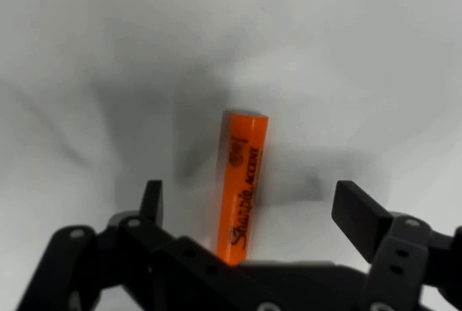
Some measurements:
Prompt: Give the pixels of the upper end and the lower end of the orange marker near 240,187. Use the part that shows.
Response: 249,113 and 231,265

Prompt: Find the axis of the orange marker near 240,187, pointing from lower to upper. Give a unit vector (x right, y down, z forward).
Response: x=0.11, y=-0.98, z=-0.16

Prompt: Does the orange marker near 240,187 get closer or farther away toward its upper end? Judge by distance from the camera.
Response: closer

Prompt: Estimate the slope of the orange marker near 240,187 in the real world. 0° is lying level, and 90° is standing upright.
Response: 4°

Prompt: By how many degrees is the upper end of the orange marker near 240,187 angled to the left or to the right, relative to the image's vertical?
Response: 7° right

